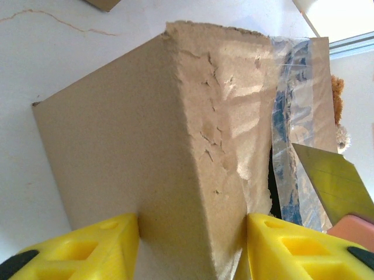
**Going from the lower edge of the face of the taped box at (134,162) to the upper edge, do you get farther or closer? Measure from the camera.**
Closer.

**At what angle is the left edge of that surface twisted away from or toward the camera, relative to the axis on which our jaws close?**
41° away from the camera.

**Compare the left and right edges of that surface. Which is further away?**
The left edge.

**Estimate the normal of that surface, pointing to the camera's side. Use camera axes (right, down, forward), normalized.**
x=-0.66, y=0.24, z=-0.71

